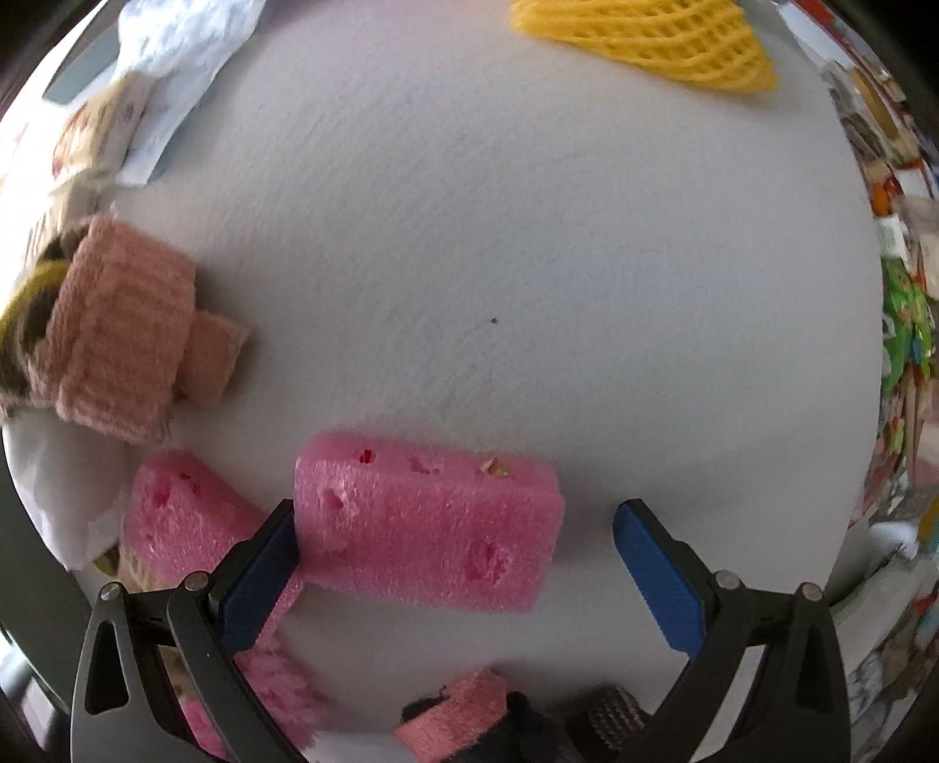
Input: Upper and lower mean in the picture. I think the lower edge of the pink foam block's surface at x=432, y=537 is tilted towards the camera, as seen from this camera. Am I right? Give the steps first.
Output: Normal (right, down, forward): [0.00, 0.08, -1.00]
Result: No
